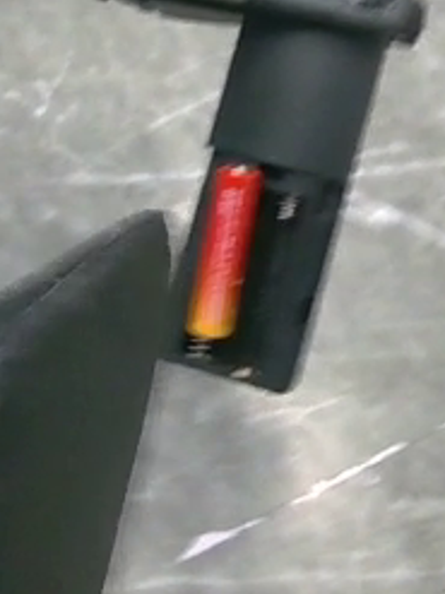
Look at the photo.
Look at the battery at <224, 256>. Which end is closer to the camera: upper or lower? the upper end
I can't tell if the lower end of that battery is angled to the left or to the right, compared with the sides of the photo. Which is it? to the left
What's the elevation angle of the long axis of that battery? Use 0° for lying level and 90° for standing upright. 35 deg
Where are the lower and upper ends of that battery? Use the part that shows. <207, 352> and <240, 164>
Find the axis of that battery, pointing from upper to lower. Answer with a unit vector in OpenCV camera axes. [-0.15, 0.97, 0.21]
